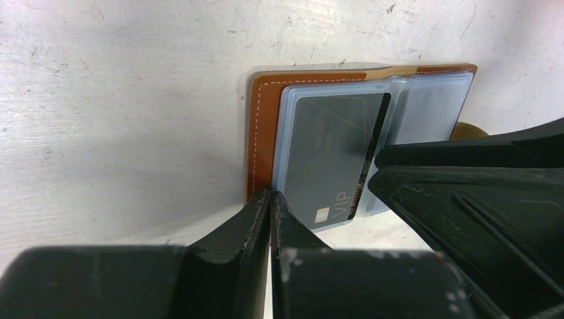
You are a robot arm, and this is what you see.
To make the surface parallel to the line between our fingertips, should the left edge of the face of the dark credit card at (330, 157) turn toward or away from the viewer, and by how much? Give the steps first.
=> Normal (right, down, forward): [0.44, 0.46, -0.77]
Line between the fingertips: [1.00, 0.01, -0.01]
Result: turn it 26 degrees away from the viewer
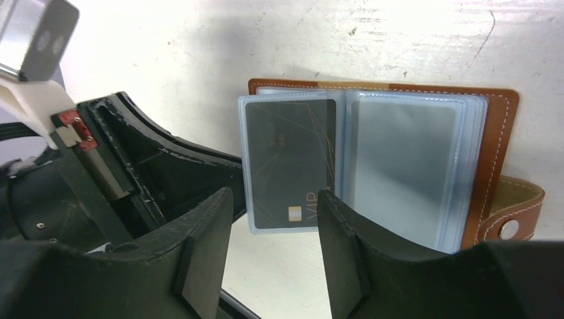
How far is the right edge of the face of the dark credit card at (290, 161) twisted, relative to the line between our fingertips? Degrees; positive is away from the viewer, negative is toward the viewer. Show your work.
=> Normal (right, down, forward): [0.03, 0.30, -0.95]
Line between the fingertips: [1.00, 0.00, 0.01]
Result: 1
